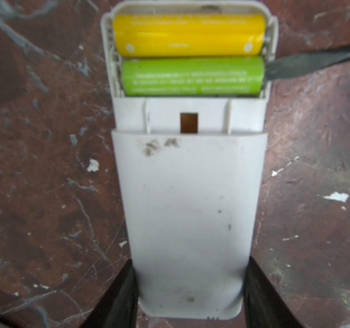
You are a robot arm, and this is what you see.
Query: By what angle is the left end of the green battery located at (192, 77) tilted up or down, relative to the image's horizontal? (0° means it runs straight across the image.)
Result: 0 degrees
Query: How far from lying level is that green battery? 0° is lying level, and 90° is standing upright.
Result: 0 degrees
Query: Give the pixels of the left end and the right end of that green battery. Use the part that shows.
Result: (121, 77) and (263, 77)
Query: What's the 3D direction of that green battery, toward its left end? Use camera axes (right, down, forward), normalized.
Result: x=-0.99, y=-0.01, z=0.11
